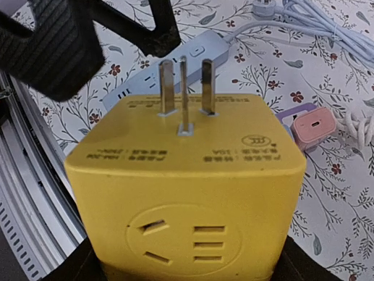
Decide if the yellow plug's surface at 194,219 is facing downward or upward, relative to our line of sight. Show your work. Normal (right, down, forward): (-0.05, 0.46, -0.89)
Result: downward
